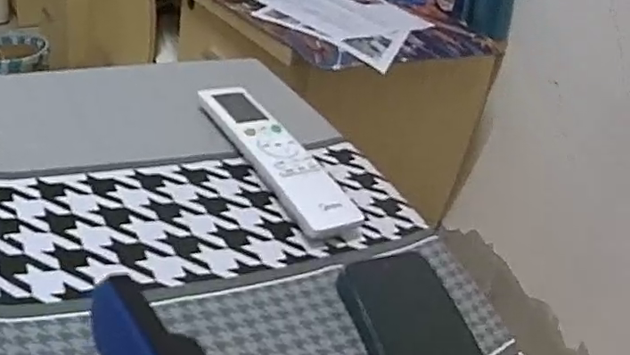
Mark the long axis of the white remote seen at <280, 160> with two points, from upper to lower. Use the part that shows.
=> <206, 82> and <348, 241>
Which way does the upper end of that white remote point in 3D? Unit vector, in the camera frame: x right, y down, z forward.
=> x=-0.57, y=-0.57, z=0.59
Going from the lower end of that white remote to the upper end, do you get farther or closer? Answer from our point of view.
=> Farther
